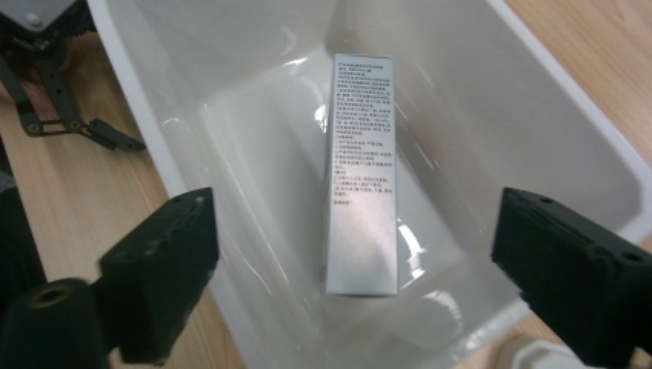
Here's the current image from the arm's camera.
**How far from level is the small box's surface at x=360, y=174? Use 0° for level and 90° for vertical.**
1 degree

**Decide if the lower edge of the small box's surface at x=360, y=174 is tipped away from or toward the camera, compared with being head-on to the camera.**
toward

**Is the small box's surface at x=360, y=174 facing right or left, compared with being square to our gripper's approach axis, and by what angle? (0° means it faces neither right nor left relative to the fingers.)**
1 degree right

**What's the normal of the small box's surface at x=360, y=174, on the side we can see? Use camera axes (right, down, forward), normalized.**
[0.02, -0.30, -0.95]

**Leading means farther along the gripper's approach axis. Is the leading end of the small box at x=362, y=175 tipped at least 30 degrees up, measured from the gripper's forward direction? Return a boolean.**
true

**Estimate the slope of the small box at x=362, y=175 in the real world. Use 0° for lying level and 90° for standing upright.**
1 degree

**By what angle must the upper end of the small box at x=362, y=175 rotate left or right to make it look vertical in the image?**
turn it 2 degrees left

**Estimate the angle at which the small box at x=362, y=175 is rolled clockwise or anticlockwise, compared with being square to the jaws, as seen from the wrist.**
4 degrees clockwise

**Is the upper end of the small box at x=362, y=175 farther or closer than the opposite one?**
farther

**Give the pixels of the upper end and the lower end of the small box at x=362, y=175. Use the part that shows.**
x=365, y=53 and x=358, y=295

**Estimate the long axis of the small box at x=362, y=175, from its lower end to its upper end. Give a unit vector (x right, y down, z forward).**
[0.06, -0.95, 0.30]

